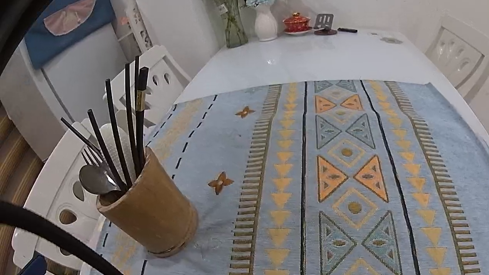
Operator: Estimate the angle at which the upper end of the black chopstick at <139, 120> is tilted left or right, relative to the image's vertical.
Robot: 0 degrees
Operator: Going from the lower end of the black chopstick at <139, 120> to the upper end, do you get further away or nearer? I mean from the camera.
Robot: nearer
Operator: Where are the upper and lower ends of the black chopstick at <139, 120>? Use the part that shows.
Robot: <142, 67> and <142, 173>
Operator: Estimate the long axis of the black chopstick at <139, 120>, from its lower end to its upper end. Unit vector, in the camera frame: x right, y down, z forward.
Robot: [0.22, -0.83, -0.52]
